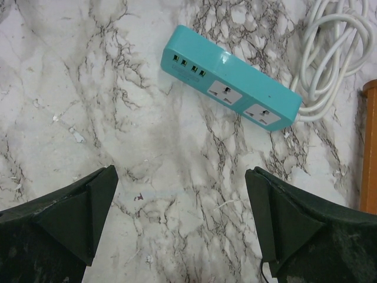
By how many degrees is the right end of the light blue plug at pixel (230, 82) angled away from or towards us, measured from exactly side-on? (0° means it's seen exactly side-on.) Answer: 9° away from us
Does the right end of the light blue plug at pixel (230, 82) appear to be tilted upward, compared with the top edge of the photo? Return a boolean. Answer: False
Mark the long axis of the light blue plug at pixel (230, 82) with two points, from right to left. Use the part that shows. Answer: (294, 120) and (166, 44)
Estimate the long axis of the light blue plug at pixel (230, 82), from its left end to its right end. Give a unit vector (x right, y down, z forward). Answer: x=0.87, y=0.47, z=0.10
